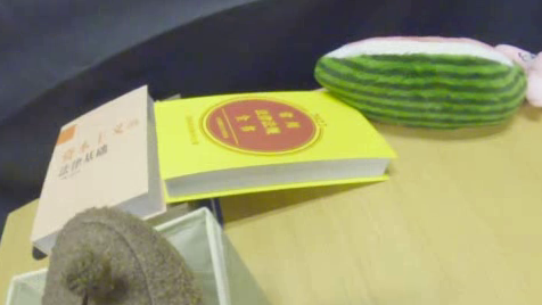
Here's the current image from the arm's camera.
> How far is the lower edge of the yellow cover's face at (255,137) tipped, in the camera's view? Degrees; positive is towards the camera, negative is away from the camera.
56
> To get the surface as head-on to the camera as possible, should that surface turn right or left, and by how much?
turn it left by 3°
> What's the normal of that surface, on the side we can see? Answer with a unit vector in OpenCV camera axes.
[0.06, -0.80, -0.60]
